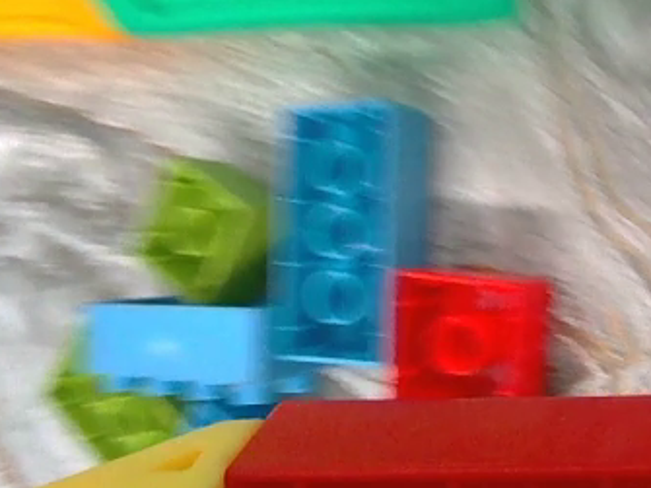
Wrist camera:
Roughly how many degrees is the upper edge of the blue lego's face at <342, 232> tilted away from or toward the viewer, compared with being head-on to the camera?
1 degree away from the viewer
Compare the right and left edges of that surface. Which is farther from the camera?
the left edge
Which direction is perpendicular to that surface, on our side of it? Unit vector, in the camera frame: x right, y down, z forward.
x=-0.59, y=0.00, z=-0.81
